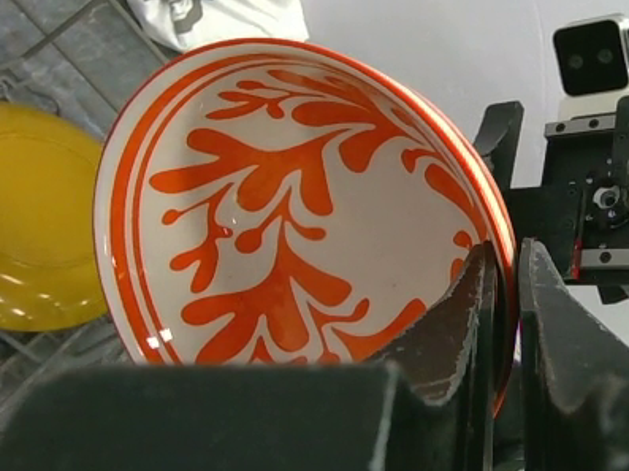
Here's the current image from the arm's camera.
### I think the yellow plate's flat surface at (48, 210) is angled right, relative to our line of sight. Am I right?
yes

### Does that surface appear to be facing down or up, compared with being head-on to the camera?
up

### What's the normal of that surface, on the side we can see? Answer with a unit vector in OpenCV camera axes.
[0.69, -0.40, -0.60]

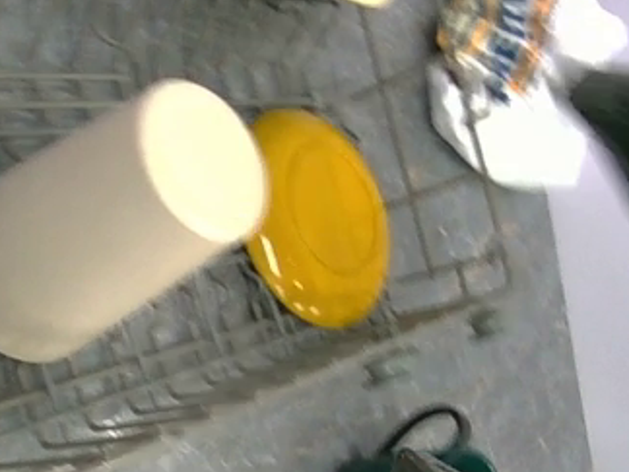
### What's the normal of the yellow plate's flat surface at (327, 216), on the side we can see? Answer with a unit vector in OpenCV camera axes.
[0.75, -0.26, -0.61]

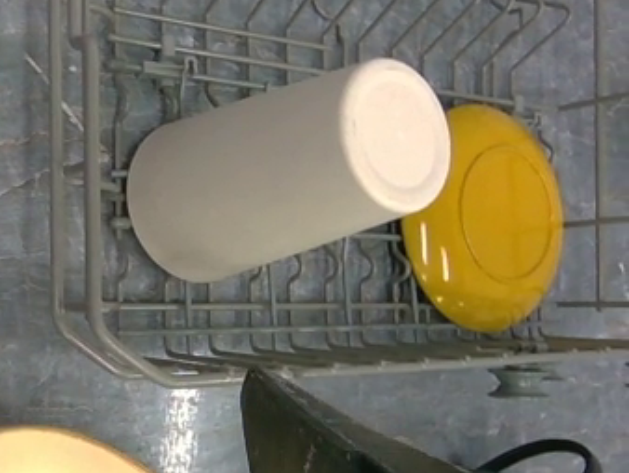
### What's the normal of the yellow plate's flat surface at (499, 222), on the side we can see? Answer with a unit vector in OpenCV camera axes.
[0.69, -0.09, -0.72]

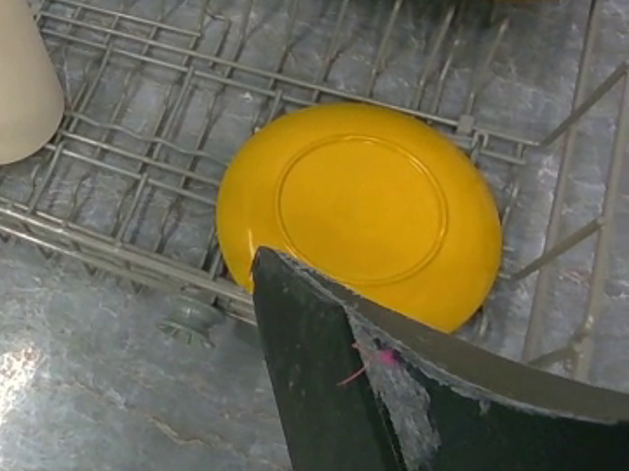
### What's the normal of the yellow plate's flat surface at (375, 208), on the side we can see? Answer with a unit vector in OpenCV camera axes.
[0.16, -0.36, -0.92]

